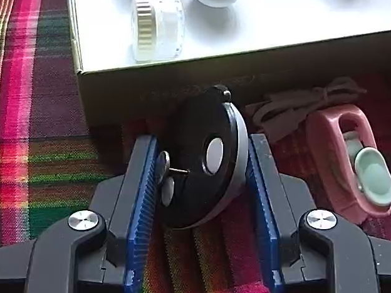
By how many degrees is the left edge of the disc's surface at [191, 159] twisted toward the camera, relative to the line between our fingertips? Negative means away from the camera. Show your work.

Normal (right, down, forward): (-0.73, -0.17, -0.66)
Line between the fingertips: (1.00, 0.00, 0.00)
Result: -47

